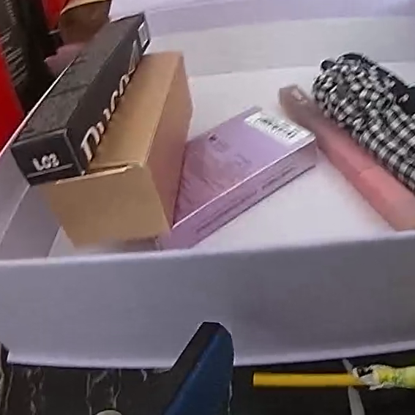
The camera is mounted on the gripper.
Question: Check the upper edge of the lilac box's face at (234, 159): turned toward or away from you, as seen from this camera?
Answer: Away from me.

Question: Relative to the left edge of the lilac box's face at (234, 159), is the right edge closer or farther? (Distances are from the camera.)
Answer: Closer.

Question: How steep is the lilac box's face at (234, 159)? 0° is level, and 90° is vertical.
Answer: 1°.

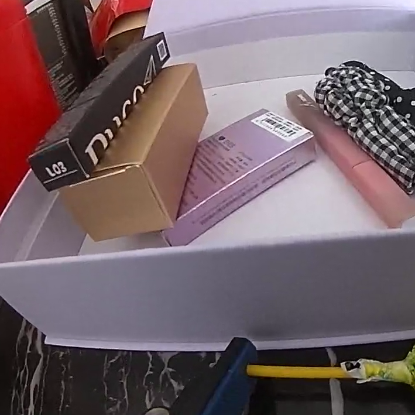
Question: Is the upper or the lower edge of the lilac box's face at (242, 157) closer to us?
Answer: The lower edge.

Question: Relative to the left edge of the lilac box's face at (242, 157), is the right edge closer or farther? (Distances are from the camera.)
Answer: Closer.

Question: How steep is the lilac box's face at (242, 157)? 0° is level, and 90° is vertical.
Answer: 1°.

